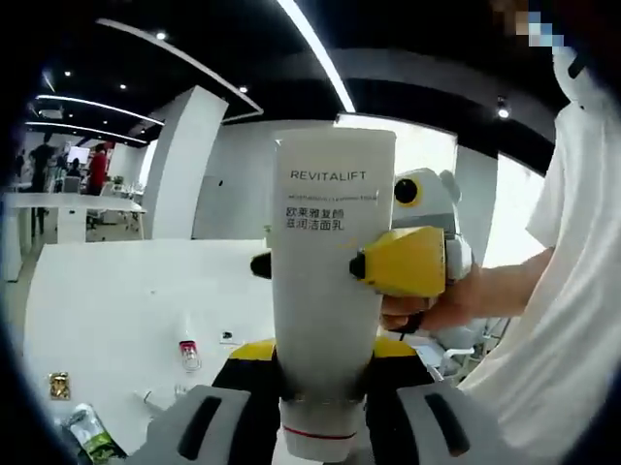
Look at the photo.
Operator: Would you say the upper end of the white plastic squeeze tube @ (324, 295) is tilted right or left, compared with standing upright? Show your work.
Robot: Ends: upper (331, 125); lower (314, 460)
Axis, lower to upper (right, down, forward): [0.04, -1.00, -0.07]
Up: [0.25, -0.96, -0.08]
Result: left
